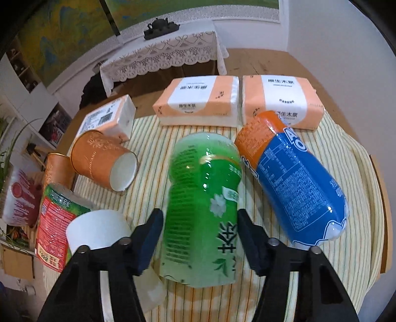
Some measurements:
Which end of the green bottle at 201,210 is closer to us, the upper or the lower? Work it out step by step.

Ends: upper 205,132; lower 196,287
Axis, lower to upper (right, down, forward): [0.07, -0.89, 0.45]
Result: Lower

